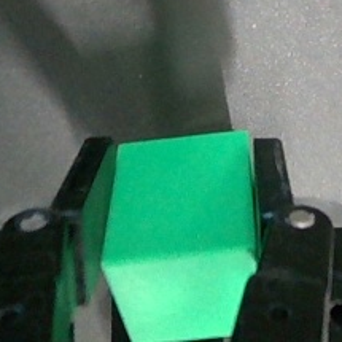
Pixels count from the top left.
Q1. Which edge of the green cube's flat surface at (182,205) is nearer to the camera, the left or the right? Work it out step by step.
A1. Normal (right, down, forward): [-0.13, -0.63, -0.77]
Result: The right edge

